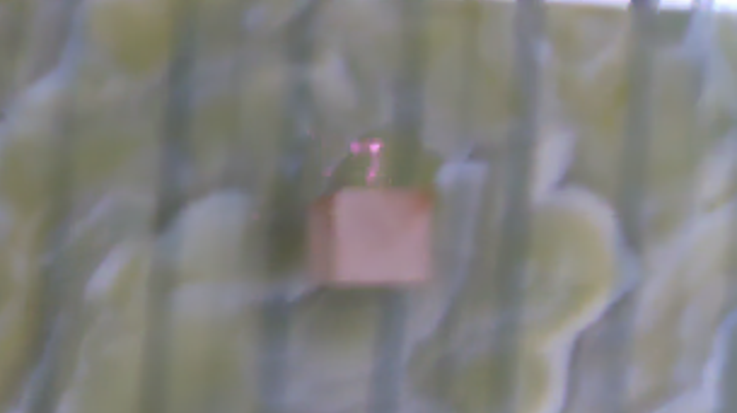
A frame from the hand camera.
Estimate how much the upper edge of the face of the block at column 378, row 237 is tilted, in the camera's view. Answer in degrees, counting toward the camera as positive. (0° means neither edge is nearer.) -3
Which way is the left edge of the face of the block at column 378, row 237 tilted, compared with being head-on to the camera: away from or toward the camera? toward
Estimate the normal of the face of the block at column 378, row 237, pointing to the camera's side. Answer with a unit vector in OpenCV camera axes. [0.30, -0.07, -0.95]
